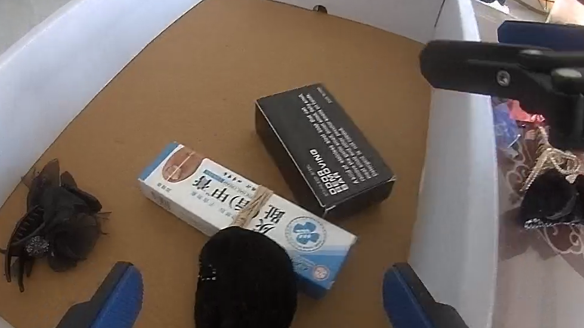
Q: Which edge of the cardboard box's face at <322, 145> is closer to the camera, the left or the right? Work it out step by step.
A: Normal (right, down, forward): (0.07, -0.55, -0.83)
Result: left
